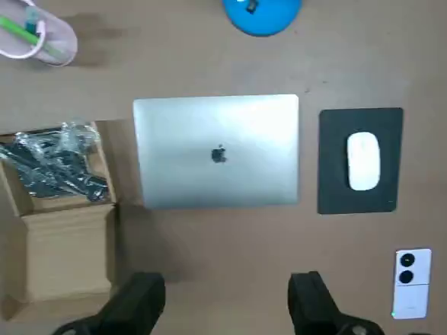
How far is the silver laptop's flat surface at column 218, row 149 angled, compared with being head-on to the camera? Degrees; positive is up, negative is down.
-6
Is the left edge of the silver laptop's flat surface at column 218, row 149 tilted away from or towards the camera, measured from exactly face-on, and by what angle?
away by 5°
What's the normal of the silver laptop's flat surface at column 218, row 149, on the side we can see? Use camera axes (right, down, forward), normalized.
[-0.06, 0.16, -0.98]
